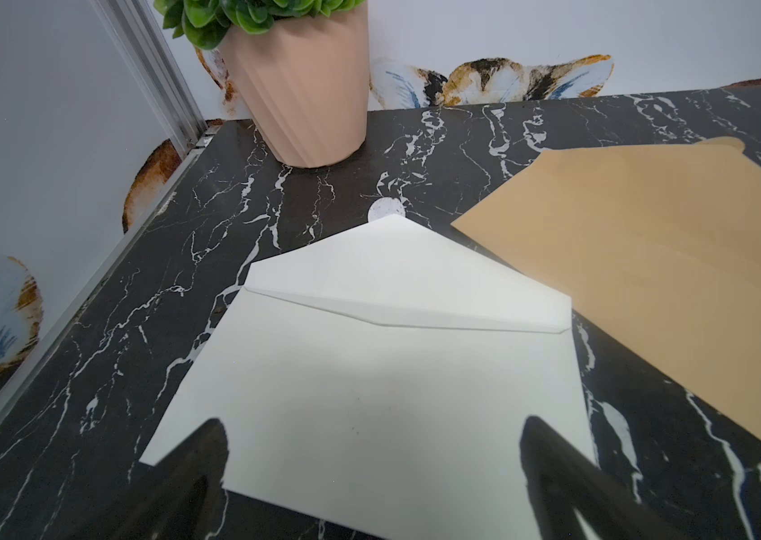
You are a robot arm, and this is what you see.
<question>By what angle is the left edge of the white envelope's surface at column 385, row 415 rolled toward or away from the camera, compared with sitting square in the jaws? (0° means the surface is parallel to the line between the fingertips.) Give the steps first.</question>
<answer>Normal (right, down, forward): x=-0.09, y=-0.60, z=-0.79
Line between the fingertips: x=1.00, y=0.00, z=0.01
Result: 6° away</answer>
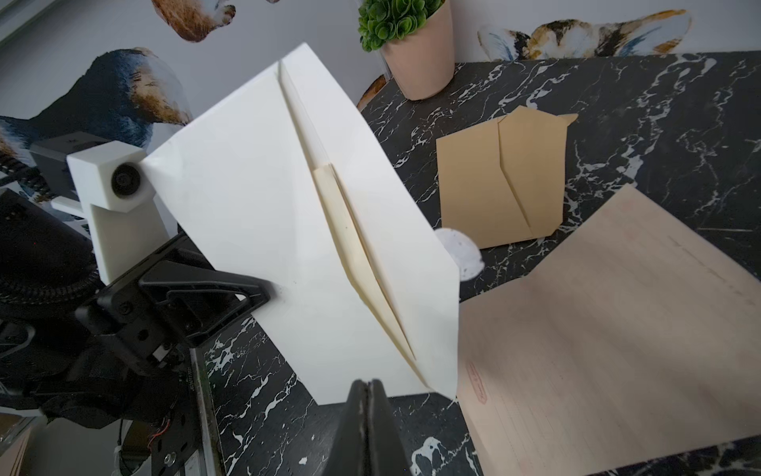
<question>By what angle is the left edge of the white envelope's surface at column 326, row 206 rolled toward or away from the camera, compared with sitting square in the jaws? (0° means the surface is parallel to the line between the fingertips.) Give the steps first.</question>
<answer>Normal (right, down, forward): x=-0.09, y=0.43, z=-0.90
Line between the fingertips: x=1.00, y=0.01, z=0.04
Result: 7° away</answer>
